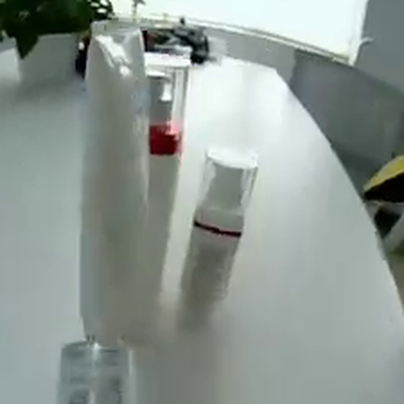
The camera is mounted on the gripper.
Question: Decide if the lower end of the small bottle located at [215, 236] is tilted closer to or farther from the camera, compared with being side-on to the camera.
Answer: farther from the camera

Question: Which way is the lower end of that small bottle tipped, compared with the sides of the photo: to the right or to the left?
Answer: to the left

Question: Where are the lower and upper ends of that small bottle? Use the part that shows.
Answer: [193, 322] and [234, 150]

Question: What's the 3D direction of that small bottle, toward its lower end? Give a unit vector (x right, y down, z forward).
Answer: (-0.19, 0.90, 0.39)

